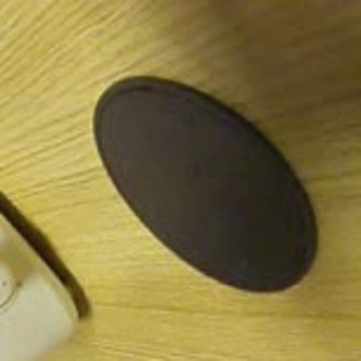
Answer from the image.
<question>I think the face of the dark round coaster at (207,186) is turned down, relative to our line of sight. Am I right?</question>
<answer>Yep</answer>
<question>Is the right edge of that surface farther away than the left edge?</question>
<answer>Nope</answer>
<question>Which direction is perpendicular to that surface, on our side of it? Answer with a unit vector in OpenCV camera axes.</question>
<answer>[-0.59, 0.58, -0.56]</answer>
